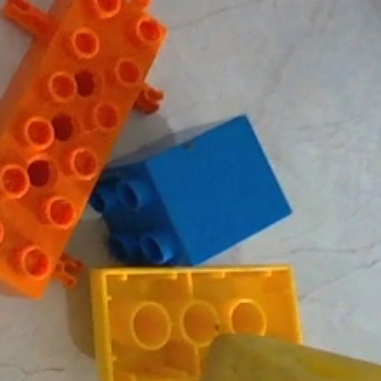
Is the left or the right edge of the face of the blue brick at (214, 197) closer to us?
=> left
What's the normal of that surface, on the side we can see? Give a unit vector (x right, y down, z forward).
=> [0.60, -0.12, -0.79]
